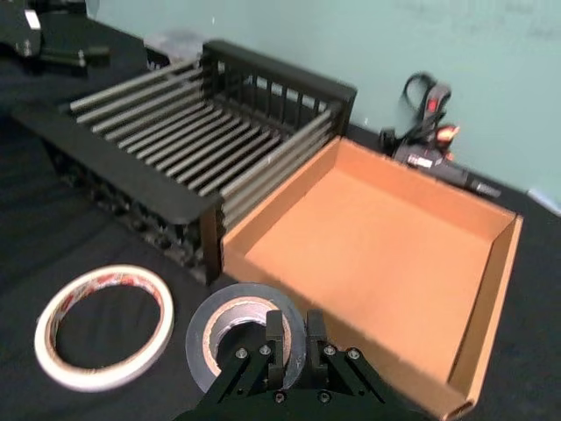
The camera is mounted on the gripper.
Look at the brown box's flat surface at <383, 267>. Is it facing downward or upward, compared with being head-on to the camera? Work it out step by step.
Normal (right, down, forward): x=0.08, y=-0.71, z=-0.70
Result: Upward
